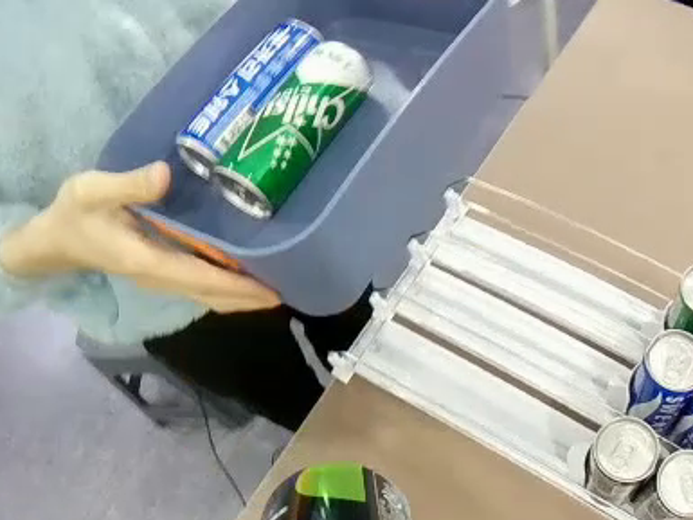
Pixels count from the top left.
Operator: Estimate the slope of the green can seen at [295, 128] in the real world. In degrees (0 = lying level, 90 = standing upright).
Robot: 4 deg
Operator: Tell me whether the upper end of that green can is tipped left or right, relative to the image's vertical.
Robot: right
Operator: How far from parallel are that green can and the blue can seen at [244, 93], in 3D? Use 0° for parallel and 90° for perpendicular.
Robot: 1 deg
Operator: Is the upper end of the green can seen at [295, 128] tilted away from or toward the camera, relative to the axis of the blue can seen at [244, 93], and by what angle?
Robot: 1 deg toward the camera
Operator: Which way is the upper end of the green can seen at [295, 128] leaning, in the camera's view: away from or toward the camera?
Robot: away from the camera
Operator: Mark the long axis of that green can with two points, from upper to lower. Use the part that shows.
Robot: [356, 51] and [237, 207]
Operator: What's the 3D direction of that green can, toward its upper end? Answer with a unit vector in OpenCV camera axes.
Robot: x=0.53, y=-0.81, z=0.26
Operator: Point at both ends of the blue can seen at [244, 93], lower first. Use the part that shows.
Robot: [186, 166] and [306, 21]
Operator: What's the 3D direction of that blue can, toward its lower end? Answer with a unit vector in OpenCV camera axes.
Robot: x=-0.53, y=0.80, z=-0.28
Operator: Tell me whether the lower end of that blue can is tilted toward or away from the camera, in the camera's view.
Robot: toward the camera
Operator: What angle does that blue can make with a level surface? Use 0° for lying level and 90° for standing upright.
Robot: 3 deg
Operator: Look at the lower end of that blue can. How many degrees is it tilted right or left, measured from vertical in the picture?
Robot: 40 deg left
